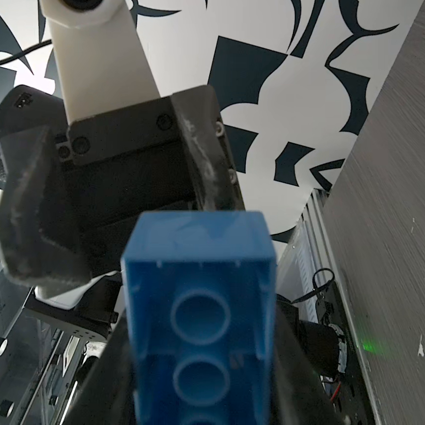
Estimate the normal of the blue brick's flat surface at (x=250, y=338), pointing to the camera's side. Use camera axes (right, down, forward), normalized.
(0.02, 0.41, -0.91)
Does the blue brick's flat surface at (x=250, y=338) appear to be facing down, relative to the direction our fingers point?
No.
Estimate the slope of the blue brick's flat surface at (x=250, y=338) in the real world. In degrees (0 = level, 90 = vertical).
88°.
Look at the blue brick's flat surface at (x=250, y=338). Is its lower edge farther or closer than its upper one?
Farther.
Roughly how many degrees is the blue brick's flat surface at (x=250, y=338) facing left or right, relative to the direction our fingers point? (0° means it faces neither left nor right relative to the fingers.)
3° right.
